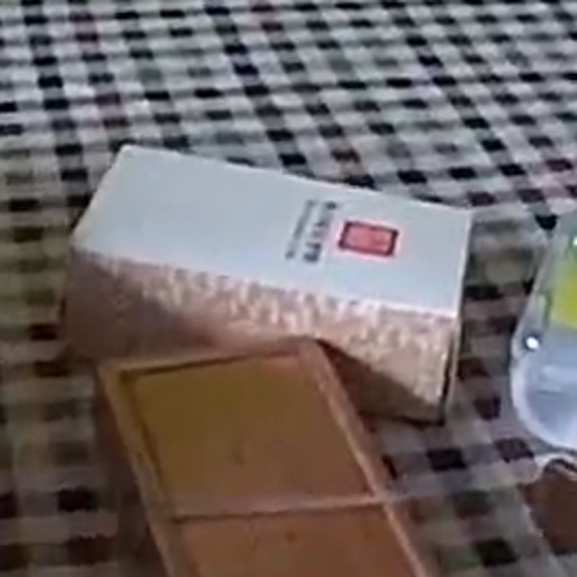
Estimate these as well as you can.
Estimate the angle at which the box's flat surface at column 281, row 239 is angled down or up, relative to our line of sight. 55° up.
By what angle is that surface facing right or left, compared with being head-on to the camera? 8° right.
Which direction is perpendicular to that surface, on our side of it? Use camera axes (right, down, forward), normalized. [0.08, -0.80, -0.60]
